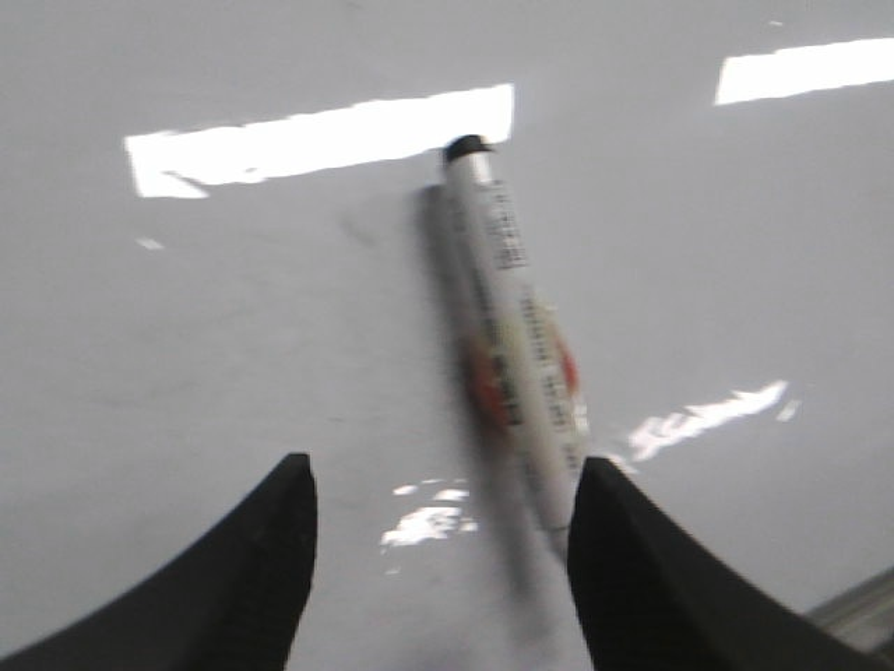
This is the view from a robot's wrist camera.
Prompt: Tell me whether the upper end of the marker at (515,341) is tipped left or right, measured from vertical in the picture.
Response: Left

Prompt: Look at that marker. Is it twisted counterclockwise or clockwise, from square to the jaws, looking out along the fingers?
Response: Counterclockwise

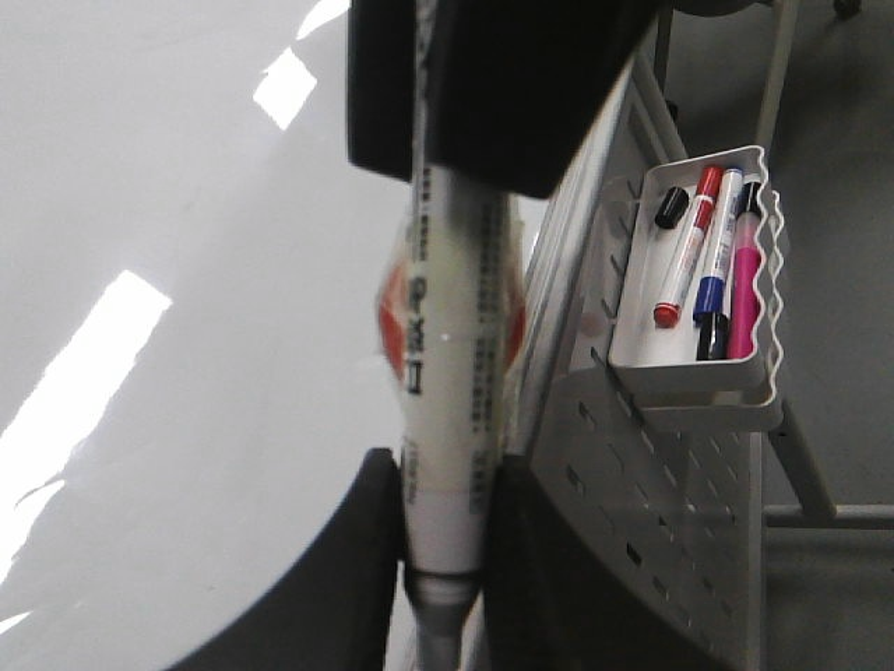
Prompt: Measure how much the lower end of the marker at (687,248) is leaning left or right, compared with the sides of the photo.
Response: 18 degrees left

